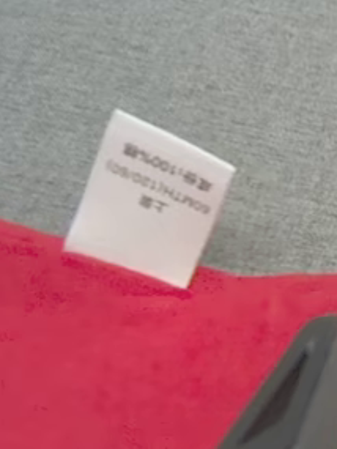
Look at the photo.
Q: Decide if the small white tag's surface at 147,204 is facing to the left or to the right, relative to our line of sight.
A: to the left
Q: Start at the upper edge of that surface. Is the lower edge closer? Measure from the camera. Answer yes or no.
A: no
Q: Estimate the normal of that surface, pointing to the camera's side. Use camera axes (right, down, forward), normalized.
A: x=-0.24, y=0.38, z=-0.89
